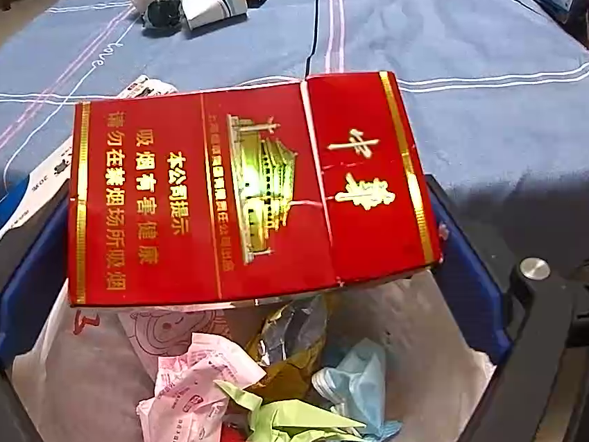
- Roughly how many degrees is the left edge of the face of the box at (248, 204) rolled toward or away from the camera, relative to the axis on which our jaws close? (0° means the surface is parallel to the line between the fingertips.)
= 0 degrees.
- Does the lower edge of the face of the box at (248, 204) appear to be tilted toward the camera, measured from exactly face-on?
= Yes.
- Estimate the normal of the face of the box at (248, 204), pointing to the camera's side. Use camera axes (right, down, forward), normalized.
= x=0.08, y=-0.20, z=-0.98
